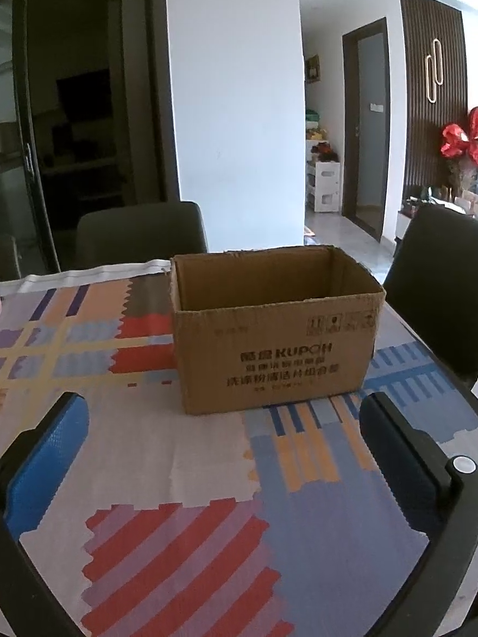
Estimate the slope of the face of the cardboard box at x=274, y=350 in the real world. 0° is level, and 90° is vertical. 90°
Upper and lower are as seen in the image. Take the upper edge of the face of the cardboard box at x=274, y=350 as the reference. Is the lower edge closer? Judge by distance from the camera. nope
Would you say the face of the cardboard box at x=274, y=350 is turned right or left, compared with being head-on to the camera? right
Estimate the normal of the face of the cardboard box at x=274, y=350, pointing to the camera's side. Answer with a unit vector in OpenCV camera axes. x=0.14, y=0.55, z=-0.82
